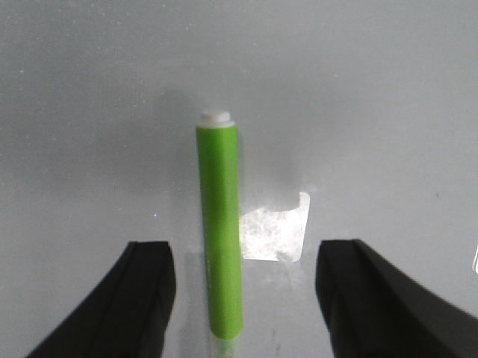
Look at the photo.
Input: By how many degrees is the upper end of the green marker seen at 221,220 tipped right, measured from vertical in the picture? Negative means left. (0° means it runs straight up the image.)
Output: -3
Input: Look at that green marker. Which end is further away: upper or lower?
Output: The lower end
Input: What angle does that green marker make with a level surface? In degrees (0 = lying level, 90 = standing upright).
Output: 3°
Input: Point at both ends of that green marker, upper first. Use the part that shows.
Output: 214,111 and 228,339
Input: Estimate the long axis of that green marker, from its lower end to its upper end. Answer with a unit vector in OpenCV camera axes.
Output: [-0.04, -0.95, -0.31]
